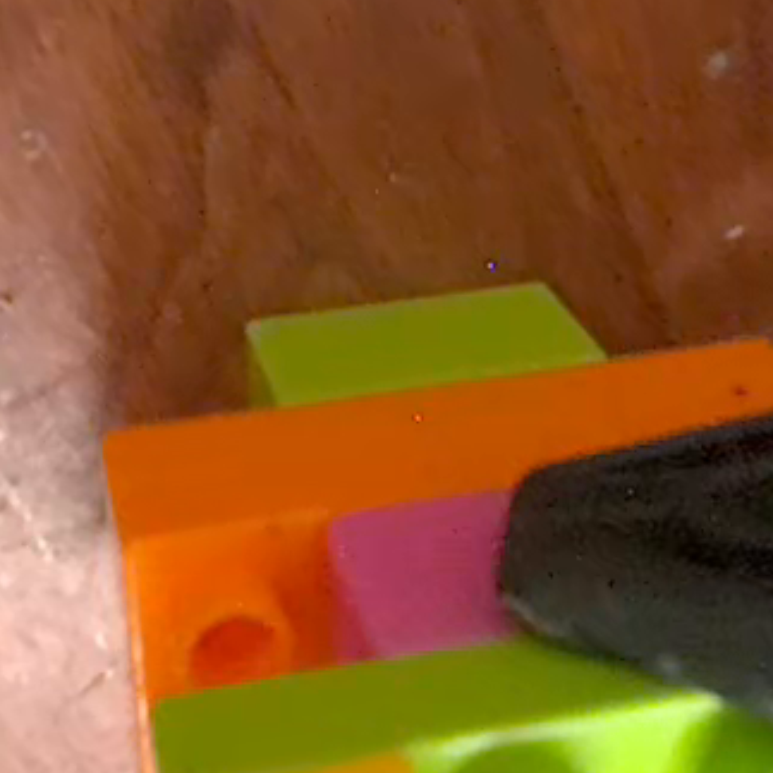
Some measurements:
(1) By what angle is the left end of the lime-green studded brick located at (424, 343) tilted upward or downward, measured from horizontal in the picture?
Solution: downward by 7°
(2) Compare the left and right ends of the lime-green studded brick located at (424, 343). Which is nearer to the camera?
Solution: the left end
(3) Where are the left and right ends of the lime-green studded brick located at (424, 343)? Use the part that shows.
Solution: (248, 365) and (600, 320)
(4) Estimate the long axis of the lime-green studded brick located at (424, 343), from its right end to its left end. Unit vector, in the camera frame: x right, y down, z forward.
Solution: [-0.97, 0.12, -0.20]
